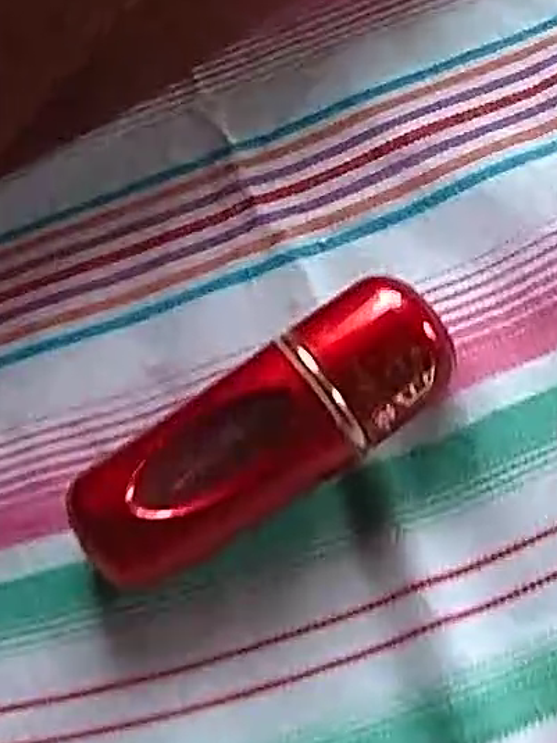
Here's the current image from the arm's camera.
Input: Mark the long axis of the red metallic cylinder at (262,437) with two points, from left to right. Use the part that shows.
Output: (86,555) and (432,309)
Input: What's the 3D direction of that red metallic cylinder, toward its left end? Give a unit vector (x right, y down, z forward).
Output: (-0.80, 0.59, -0.04)
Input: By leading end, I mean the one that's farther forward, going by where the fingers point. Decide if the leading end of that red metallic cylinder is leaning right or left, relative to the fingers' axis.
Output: Right.
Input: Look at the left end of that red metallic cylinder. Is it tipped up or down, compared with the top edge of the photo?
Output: Down.
